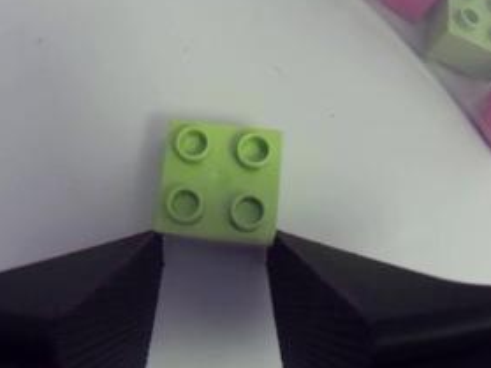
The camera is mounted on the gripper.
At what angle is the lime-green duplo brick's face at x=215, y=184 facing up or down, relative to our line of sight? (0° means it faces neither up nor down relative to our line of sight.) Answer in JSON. {"direction": "up", "degrees": 9}
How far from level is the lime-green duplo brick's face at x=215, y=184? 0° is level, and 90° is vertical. 5°.
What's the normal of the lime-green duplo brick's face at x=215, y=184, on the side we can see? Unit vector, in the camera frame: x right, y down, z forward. [0.02, -0.16, -0.99]
